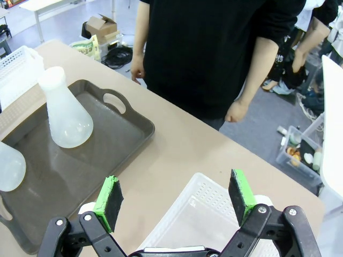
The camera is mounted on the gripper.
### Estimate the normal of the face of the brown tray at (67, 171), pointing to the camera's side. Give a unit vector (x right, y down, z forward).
[0.10, -0.59, -0.80]

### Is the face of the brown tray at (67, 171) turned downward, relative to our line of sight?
no

